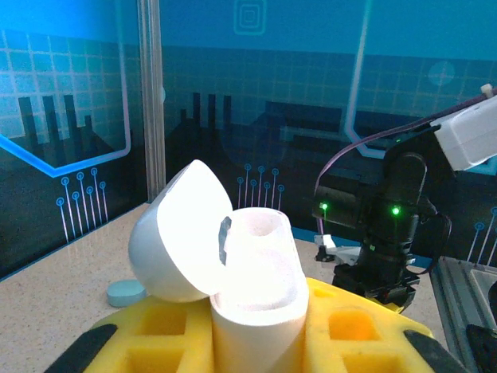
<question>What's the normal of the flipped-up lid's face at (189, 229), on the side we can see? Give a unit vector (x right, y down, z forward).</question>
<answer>(0.80, -0.56, -0.23)</answer>
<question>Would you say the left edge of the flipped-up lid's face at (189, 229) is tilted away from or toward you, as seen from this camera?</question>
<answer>toward</answer>
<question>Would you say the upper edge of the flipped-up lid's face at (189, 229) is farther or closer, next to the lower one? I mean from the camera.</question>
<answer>farther</answer>
